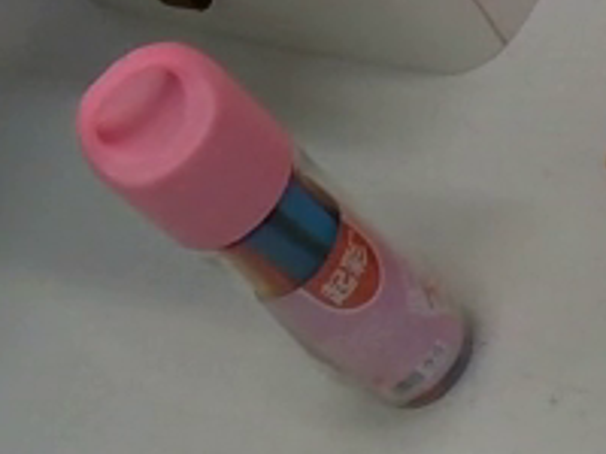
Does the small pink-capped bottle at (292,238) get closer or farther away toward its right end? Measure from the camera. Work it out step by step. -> Ends: right (449,386); left (109,67)
Axis, left to right (right, down, forward): x=0.59, y=0.57, z=0.58
Result: farther away
